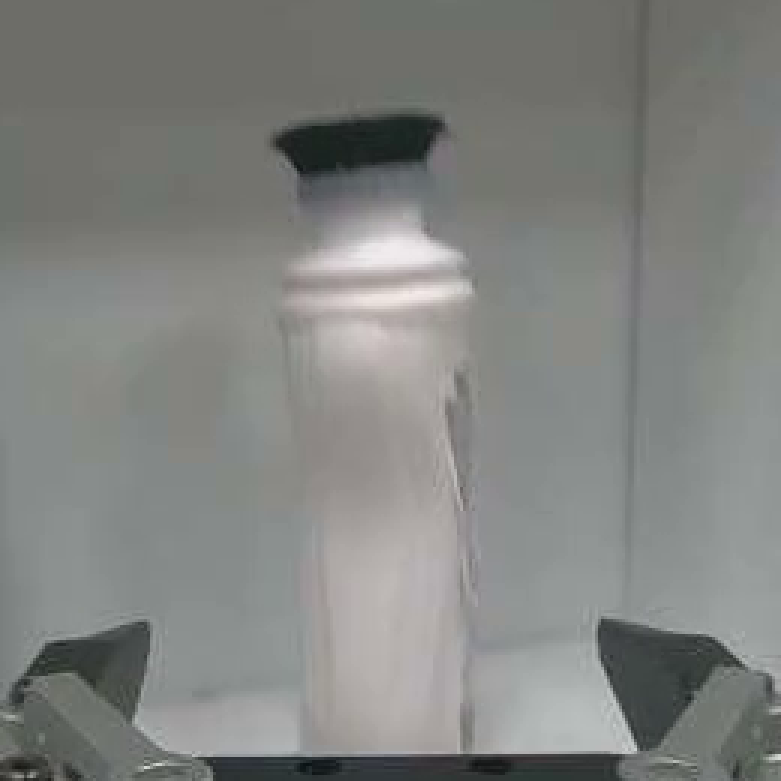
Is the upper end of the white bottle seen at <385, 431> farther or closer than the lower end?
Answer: closer
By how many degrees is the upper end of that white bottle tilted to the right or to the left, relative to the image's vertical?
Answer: 2° left
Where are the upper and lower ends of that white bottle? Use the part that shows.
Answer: <372, 116> and <399, 753>
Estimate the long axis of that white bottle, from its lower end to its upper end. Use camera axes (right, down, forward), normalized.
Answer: (-0.04, -0.98, -0.18)
